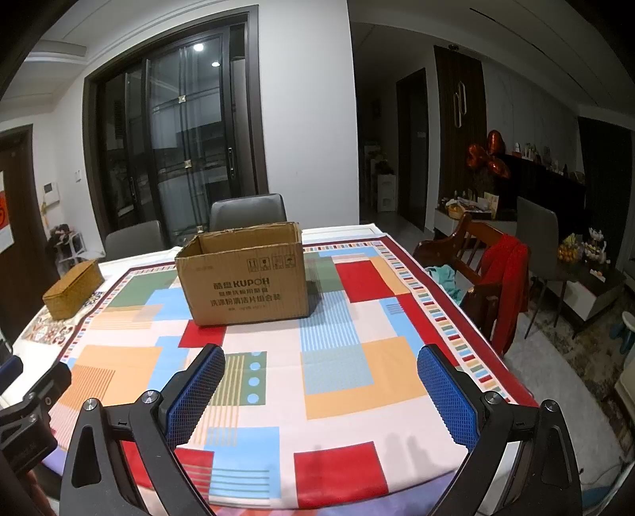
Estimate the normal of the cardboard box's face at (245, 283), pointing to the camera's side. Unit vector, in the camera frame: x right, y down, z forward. [0.11, 0.39, -0.91]
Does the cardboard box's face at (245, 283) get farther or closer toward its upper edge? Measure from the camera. closer
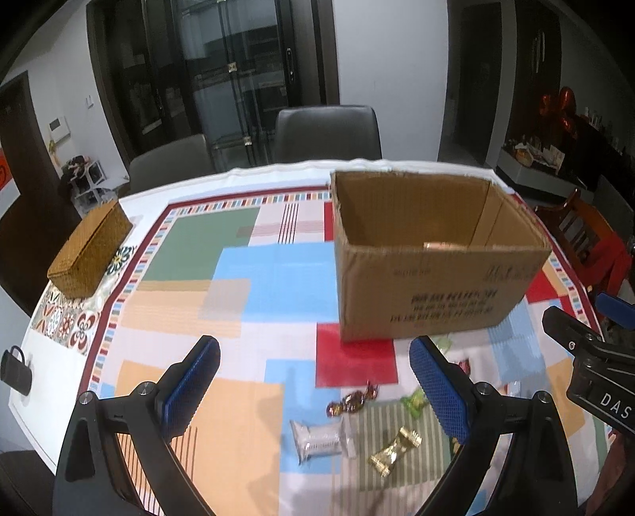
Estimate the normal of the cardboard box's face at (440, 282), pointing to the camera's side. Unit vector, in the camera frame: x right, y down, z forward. [-0.02, 0.70, -0.71]
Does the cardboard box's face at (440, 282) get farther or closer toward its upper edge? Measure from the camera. closer
